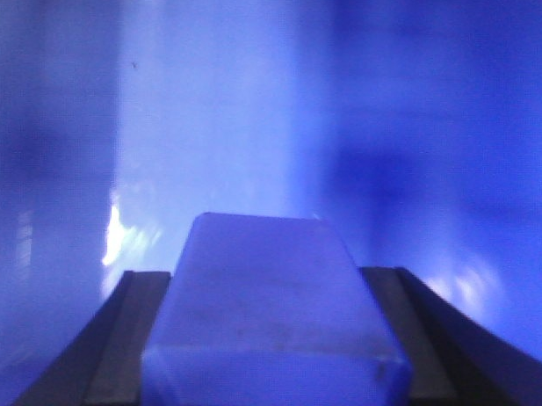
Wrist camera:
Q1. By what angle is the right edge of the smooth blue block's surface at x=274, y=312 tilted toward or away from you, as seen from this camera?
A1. 6 degrees away.

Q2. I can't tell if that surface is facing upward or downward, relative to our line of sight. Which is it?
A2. Up.

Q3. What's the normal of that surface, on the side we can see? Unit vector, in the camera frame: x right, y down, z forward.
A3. [0.06, -0.91, -0.40]

